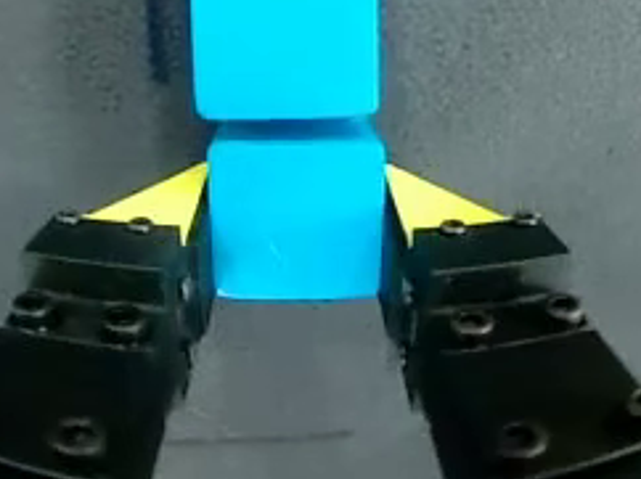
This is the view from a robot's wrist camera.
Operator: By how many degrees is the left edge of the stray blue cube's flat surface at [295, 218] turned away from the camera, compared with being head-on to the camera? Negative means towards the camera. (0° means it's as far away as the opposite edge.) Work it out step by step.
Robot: Normal (right, down, forward): x=0.07, y=0.39, z=-0.92
Result: -2
